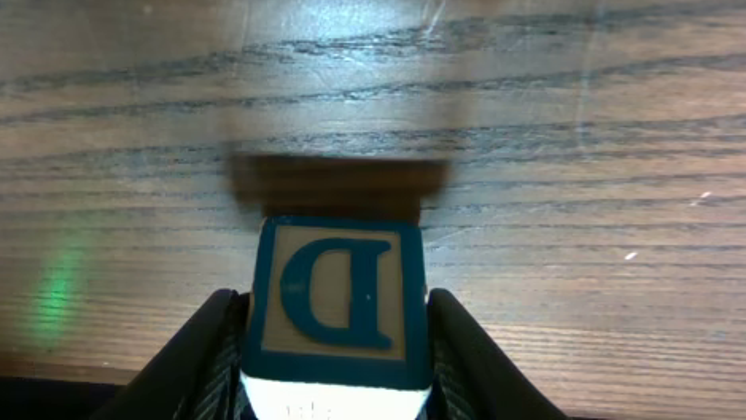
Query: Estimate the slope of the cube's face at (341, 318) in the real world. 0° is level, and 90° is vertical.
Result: 85 degrees
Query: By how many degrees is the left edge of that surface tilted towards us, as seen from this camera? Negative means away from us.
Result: 2
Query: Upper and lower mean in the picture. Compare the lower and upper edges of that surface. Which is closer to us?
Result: lower
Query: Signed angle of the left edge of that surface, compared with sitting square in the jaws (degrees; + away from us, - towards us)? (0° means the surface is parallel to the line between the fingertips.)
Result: 0
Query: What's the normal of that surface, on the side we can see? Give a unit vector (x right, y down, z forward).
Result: [0.09, -0.46, -0.89]
